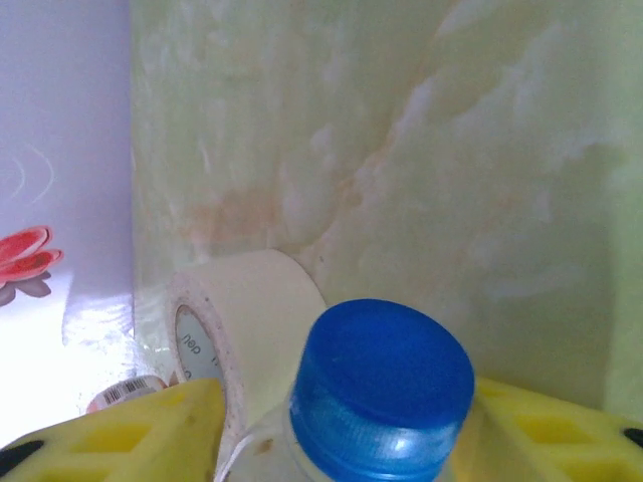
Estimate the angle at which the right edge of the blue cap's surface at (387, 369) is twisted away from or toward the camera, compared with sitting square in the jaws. 7 degrees away.
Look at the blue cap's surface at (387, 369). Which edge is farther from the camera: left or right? Right.
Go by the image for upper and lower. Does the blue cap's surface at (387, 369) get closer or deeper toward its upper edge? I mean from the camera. Deeper.
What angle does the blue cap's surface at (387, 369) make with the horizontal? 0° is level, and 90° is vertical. 79 degrees.
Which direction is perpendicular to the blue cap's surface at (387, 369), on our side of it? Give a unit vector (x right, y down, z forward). x=0.09, y=-0.76, z=-0.64
